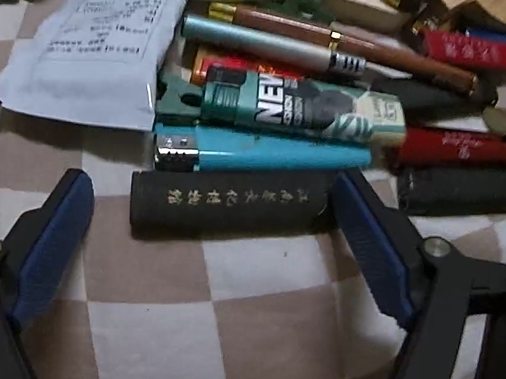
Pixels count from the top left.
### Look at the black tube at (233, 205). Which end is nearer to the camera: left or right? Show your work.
Ends: left (128, 206); right (337, 197)
Axis, right to left (right, down, forward): x=-0.97, y=0.04, z=-0.24
Result: the left end

